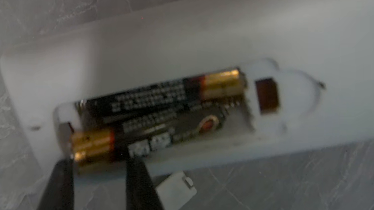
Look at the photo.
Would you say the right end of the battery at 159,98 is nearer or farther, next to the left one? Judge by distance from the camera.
Nearer.
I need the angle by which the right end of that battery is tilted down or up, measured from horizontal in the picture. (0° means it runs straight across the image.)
12° up.
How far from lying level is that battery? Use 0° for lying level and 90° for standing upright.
28°.
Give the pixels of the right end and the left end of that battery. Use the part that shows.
245,80 and 77,116
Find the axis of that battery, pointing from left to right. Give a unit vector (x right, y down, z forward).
(0.97, -0.21, -0.10)
